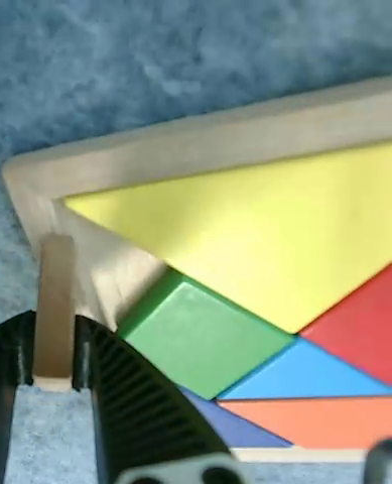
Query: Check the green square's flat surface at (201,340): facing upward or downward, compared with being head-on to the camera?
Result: Downward.
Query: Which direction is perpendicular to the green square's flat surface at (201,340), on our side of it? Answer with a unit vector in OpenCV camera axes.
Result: x=0.04, y=0.57, z=-0.82
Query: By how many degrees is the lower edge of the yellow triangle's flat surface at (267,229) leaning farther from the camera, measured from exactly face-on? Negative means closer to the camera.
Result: 33
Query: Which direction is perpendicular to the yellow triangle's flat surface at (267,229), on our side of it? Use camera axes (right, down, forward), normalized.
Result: x=0.02, y=0.57, z=-0.82
